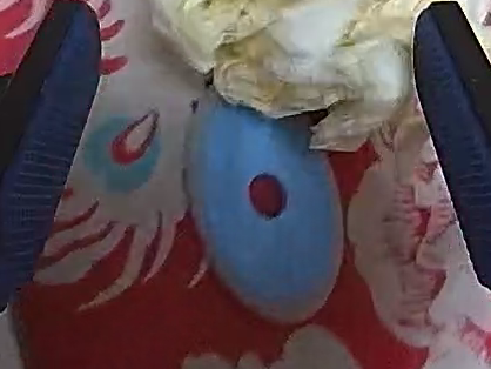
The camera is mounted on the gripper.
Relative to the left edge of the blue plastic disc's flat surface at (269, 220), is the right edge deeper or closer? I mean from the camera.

Deeper.

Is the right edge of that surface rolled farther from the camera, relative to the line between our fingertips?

Yes.

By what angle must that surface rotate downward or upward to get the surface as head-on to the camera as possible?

Turn it downward by 1°.

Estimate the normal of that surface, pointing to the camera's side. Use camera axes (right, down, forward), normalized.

x=0.21, y=-0.07, z=-0.98

